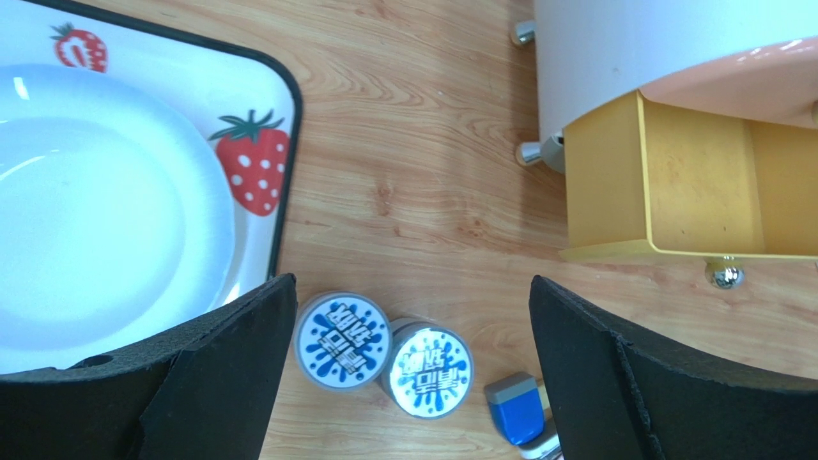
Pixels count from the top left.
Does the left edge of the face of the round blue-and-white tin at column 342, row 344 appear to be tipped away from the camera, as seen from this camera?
No.
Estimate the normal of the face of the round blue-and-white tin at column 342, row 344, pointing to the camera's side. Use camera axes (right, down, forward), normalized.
(0.29, -0.13, -0.95)
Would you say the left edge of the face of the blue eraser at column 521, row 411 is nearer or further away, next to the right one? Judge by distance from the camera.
Nearer.
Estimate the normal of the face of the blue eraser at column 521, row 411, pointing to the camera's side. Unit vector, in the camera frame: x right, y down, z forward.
(0.31, -0.10, -0.95)
